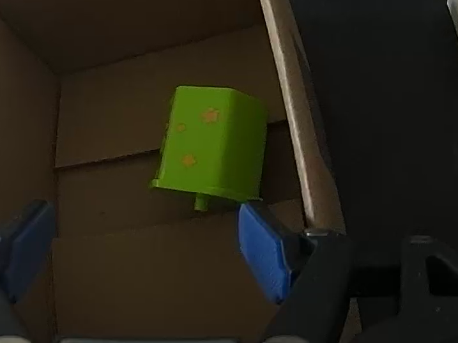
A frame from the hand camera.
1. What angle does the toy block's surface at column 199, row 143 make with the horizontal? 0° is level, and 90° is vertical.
6 degrees
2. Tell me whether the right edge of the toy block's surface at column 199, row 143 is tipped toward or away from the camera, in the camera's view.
toward the camera
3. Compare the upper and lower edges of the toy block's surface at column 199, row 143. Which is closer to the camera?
the lower edge
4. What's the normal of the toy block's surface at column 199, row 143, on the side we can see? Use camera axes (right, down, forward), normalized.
[-0.28, -0.24, -0.93]
